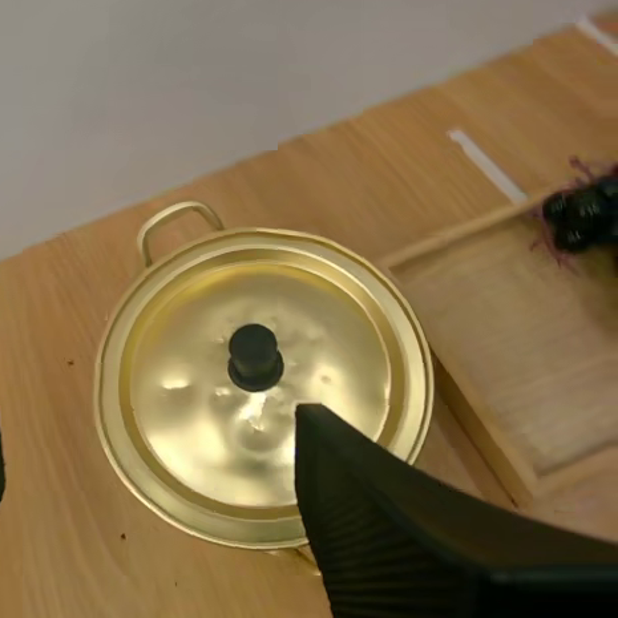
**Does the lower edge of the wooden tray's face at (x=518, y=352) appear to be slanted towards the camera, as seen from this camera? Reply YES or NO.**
YES

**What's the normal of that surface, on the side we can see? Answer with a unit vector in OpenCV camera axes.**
x=0.02, y=-0.47, z=-0.88

